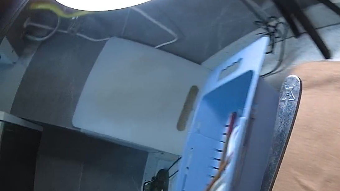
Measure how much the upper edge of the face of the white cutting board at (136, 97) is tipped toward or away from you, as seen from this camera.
away by 12°
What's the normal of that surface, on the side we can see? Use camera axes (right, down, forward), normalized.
x=0.21, y=-0.21, z=-0.95
